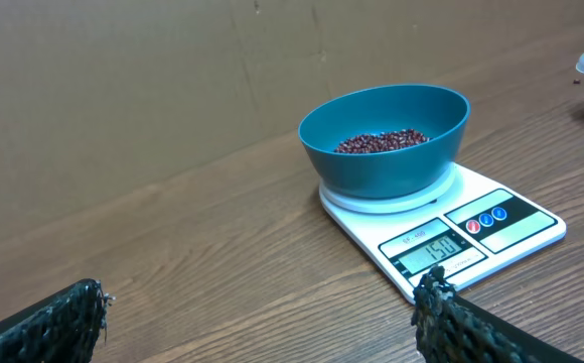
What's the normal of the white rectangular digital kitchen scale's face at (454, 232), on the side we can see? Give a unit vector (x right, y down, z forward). (-0.19, -0.78, -0.60)
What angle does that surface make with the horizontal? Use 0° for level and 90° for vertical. 6 degrees
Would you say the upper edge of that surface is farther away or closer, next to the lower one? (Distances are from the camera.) farther away
